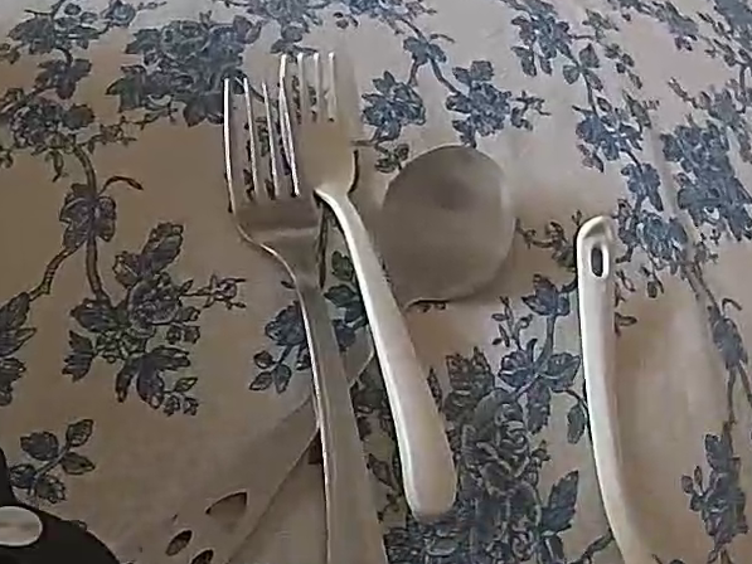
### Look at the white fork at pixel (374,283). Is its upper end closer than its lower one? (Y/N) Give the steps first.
Ends: upper (283,57); lower (437,518)
Axis, lower to upper (right, down, forward): [-0.28, -0.74, 0.61]
Result: N

